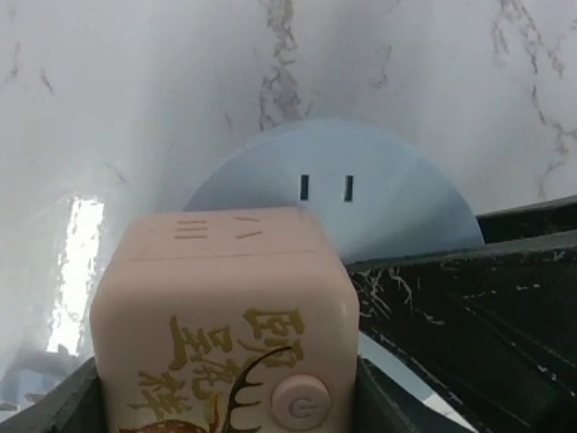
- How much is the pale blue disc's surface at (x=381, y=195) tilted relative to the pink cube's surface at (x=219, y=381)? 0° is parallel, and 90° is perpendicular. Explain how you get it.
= Normal (right, down, forward): [0.16, 0.18, -0.97]
Other normal: [0.13, 0.20, -0.97]
Result: 2°
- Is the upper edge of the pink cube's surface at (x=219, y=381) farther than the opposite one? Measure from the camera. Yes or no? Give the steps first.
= Normal (right, down, forward): [0.13, 0.20, -0.97]
Result: no
